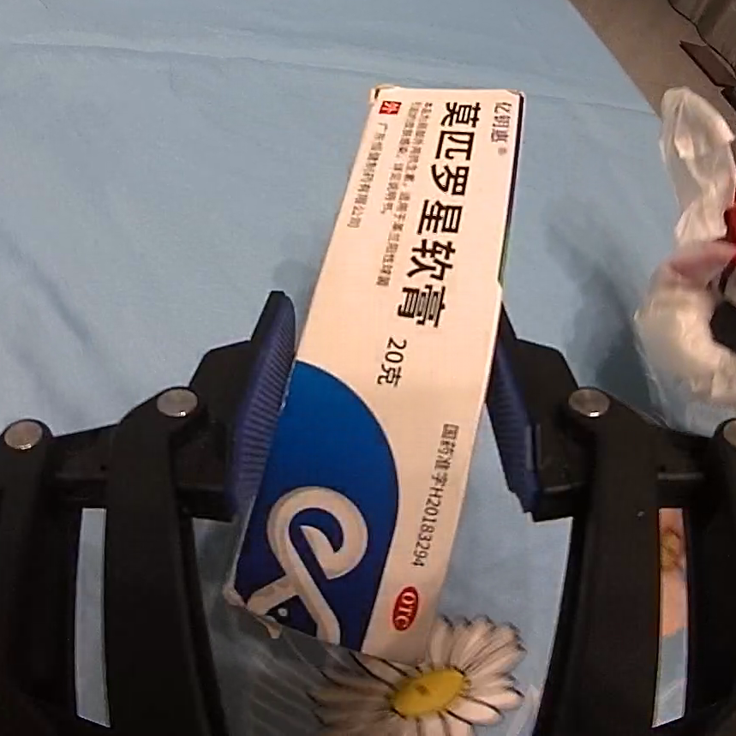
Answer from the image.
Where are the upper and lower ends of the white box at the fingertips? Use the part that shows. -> [453, 79] and [322, 645]
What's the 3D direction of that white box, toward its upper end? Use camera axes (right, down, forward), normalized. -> (0.23, -0.95, 0.21)
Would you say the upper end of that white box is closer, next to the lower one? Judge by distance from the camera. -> no
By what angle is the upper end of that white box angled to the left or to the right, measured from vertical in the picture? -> 13° to the right
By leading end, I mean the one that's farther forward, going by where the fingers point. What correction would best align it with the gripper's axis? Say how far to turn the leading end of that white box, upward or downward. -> turn it 41° downward
